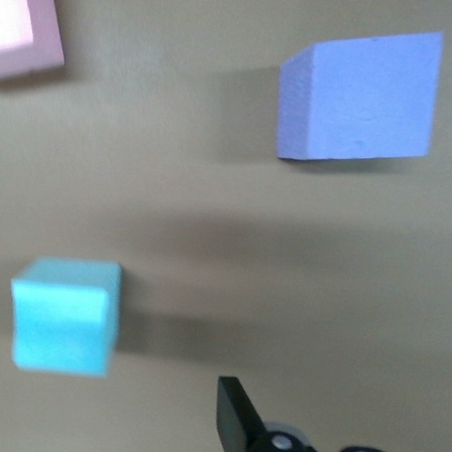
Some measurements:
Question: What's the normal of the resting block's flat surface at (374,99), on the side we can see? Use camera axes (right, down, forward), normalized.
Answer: [0.15, 0.21, -0.97]

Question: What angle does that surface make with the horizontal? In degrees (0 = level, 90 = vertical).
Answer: 2°.

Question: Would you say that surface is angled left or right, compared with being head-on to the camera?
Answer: Right.

